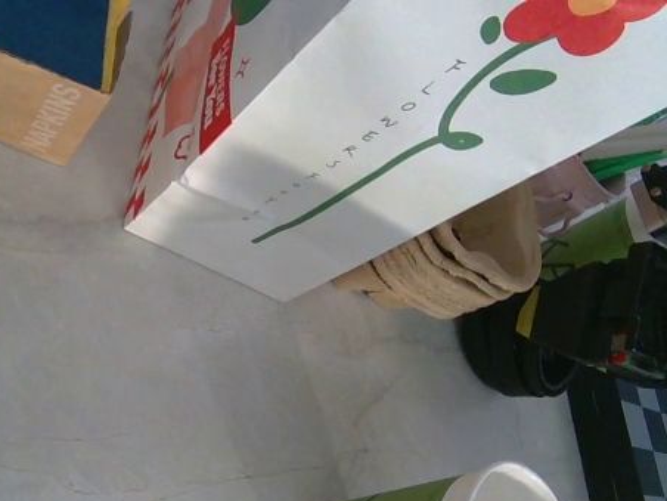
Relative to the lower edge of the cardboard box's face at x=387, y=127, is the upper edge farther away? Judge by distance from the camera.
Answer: nope
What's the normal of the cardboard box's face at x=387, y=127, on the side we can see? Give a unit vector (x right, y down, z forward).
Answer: (-0.02, 0.83, -0.56)
